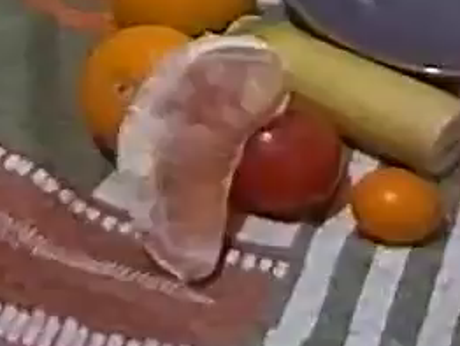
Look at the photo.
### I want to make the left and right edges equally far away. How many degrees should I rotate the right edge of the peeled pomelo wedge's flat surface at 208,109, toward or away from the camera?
turn it away from the camera by 5 degrees

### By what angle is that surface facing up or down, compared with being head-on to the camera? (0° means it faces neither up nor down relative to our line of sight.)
down by 5 degrees

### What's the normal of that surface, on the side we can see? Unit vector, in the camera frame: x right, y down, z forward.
[-0.06, 0.15, -0.99]

